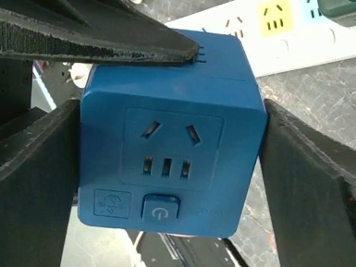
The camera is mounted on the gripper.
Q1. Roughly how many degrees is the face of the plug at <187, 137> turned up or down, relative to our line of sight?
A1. down by 32°

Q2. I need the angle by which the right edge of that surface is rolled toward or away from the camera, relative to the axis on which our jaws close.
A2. toward the camera by 1°

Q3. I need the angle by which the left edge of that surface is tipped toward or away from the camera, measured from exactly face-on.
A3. toward the camera by 1°

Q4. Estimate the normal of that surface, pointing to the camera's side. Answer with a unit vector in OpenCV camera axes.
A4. (0.00, 0.53, -0.85)

